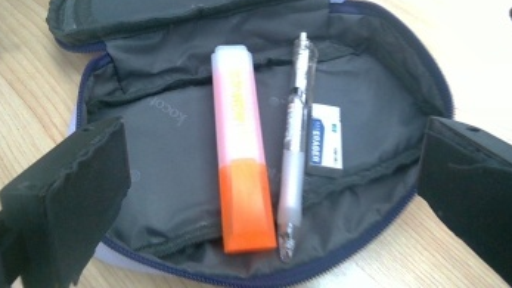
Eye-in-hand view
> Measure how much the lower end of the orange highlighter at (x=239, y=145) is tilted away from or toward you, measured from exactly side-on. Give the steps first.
Ends: lower (x=250, y=252); upper (x=229, y=45)
Axis, upper to lower (right, down, forward): [0.12, 0.90, -0.41]
Result: Toward by 27 degrees.
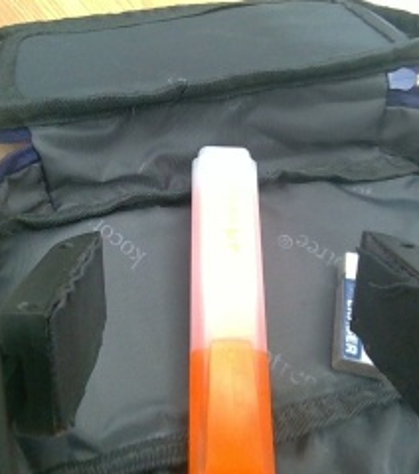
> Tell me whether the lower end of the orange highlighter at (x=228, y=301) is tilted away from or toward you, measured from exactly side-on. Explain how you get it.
Ends: lower (x=234, y=473); upper (x=222, y=146)
Axis, upper to lower (right, down, forward): [0.01, 0.88, -0.47]
Result: Toward.
